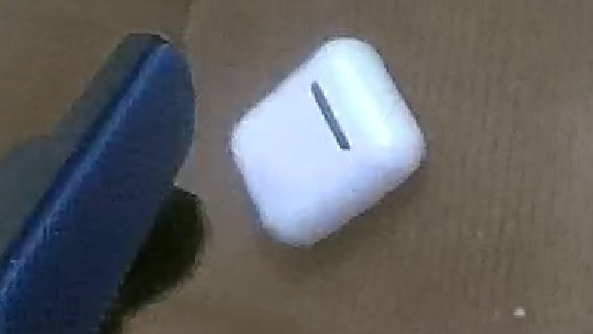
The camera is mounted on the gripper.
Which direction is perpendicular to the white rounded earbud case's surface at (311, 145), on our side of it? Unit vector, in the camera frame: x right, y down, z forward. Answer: x=-0.63, y=-0.07, z=-0.77
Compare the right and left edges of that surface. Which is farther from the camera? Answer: Left.
